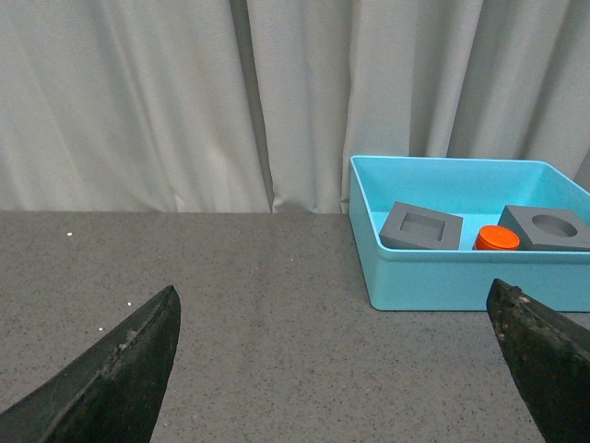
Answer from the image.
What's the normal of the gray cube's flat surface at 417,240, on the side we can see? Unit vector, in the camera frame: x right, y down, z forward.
x=0.07, y=-0.84, z=-0.54

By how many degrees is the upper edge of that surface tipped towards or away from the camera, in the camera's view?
Away by 57°

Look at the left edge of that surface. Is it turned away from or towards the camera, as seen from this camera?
Towards

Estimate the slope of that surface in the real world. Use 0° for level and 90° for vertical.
3°

